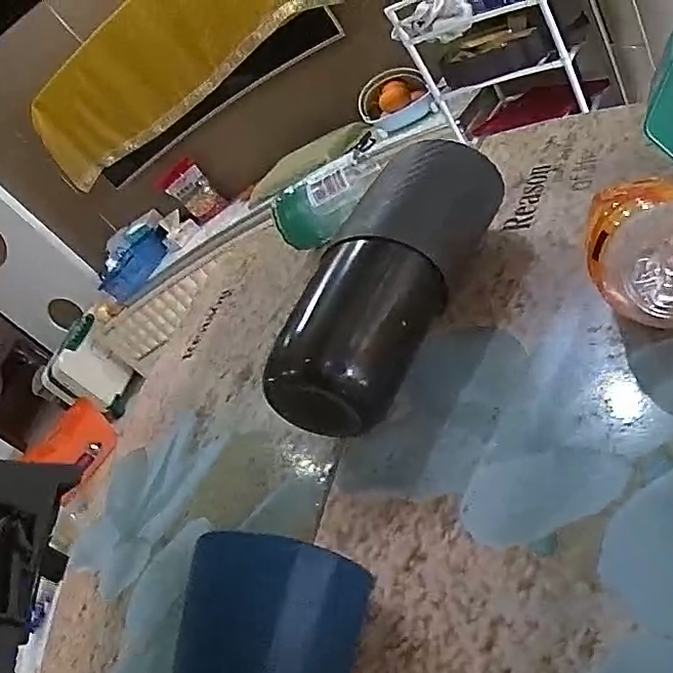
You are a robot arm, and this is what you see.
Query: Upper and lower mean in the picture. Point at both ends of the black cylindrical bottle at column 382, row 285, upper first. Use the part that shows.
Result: column 472, row 149 and column 308, row 431
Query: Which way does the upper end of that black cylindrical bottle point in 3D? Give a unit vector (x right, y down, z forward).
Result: [0.39, -0.81, 0.45]
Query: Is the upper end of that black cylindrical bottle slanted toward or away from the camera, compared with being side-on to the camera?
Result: Away
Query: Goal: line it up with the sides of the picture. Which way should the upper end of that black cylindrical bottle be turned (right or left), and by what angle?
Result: Turn it 30° left
